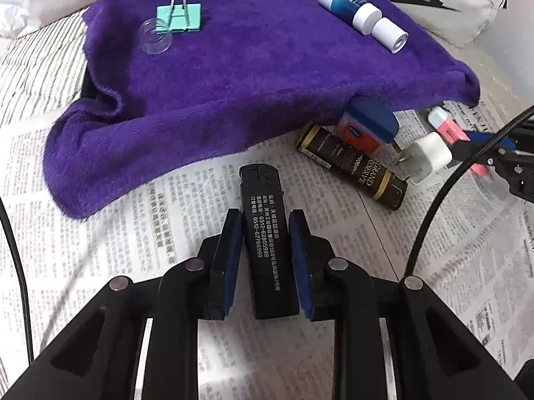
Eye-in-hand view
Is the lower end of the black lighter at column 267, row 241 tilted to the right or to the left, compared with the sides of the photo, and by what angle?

right by 6°

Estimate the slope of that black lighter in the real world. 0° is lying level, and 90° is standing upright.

0°

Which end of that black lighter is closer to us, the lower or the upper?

lower

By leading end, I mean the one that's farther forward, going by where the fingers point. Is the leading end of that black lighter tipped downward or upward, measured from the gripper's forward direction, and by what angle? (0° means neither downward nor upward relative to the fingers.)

up by 43°

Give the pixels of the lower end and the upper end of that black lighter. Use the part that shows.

column 275, row 318 and column 259, row 163

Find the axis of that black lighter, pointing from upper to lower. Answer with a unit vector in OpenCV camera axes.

(0.10, 0.93, -0.36)

